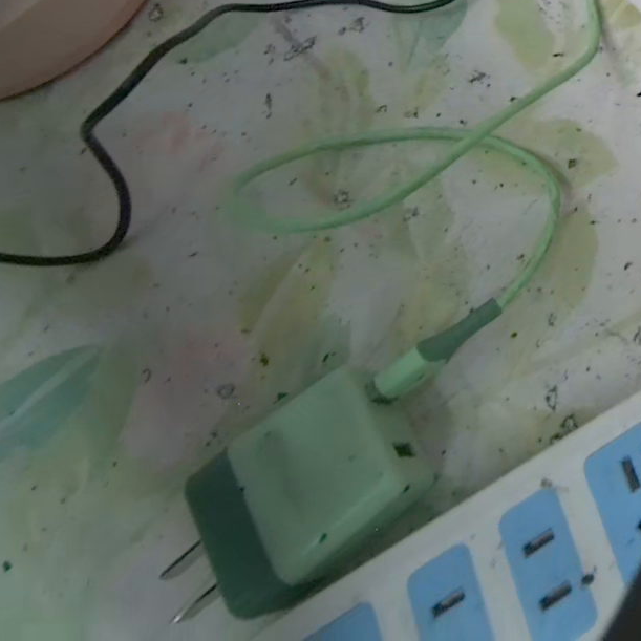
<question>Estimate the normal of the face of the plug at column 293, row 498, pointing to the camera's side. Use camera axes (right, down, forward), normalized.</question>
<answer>[-0.51, -0.17, -0.84]</answer>
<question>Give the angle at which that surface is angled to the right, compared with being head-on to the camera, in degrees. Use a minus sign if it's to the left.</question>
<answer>-31</answer>
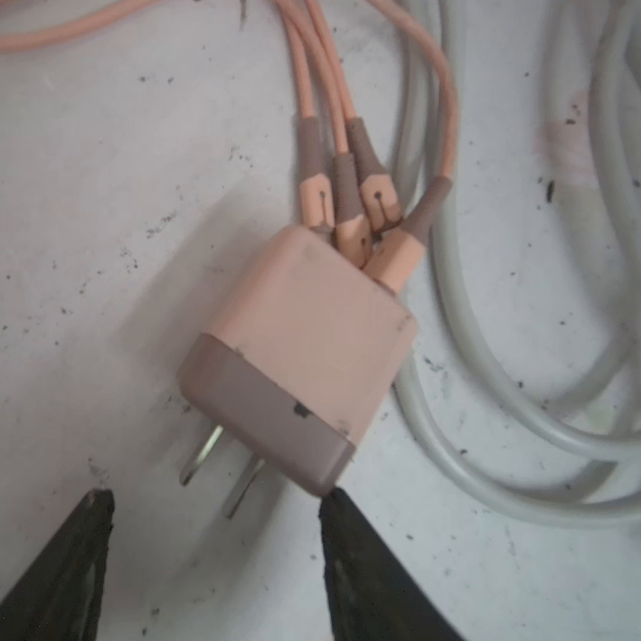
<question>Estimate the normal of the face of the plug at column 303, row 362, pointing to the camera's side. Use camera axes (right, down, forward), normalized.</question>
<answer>[0.38, -0.06, -0.92]</answer>
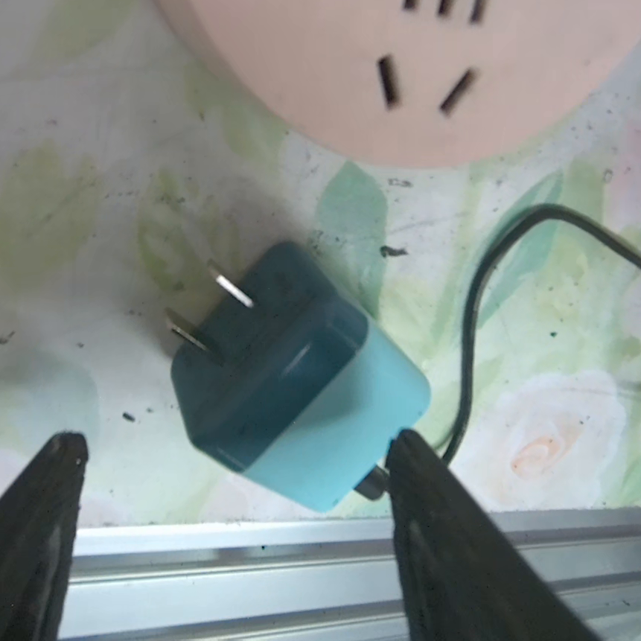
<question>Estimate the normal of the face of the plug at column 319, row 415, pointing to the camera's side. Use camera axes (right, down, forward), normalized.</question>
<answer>[0.46, 0.56, -0.69]</answer>
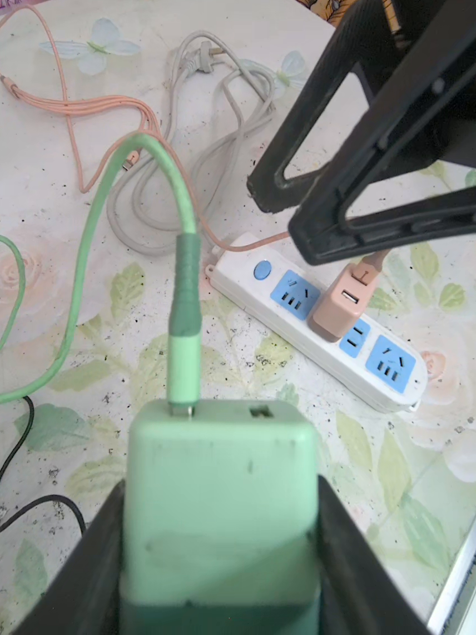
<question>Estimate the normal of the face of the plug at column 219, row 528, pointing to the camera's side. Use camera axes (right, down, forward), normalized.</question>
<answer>[0.08, -0.02, -1.00]</answer>
